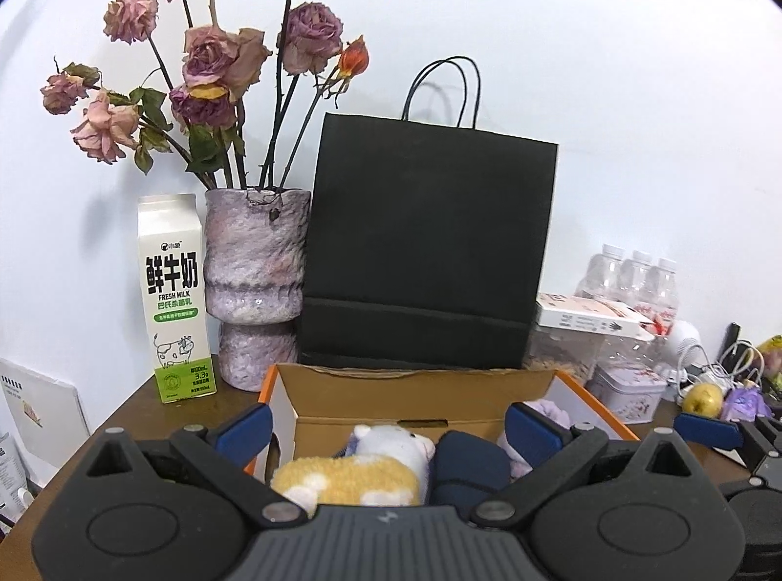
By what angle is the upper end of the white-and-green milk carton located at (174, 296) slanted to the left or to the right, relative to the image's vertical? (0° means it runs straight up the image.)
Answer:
To the left by 6 degrees
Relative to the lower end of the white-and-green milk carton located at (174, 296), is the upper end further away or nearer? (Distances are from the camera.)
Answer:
Nearer
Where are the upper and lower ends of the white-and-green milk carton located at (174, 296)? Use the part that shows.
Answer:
(169, 194) and (191, 397)
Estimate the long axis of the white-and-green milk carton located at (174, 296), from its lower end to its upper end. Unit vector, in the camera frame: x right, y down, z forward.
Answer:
(0.05, -0.97, -0.24)
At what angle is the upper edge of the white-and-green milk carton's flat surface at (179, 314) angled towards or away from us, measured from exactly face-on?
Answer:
Towards us by 17 degrees
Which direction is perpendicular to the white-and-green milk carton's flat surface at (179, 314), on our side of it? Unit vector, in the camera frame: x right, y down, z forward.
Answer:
(0.62, 0.25, -0.74)
